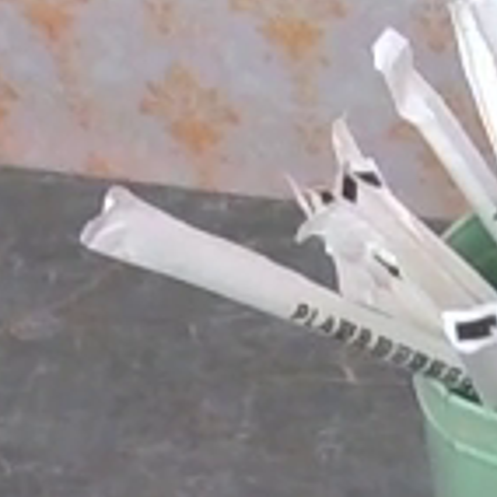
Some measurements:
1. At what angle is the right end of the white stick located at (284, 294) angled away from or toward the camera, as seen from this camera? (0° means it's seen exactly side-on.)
Away from the camera by 46°
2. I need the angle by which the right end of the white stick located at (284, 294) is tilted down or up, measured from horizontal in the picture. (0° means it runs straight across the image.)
Down by 23°
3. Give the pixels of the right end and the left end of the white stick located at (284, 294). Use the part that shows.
(480, 377) and (91, 214)
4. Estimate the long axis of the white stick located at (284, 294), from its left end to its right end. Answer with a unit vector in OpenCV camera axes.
x=0.68, y=0.30, z=0.67
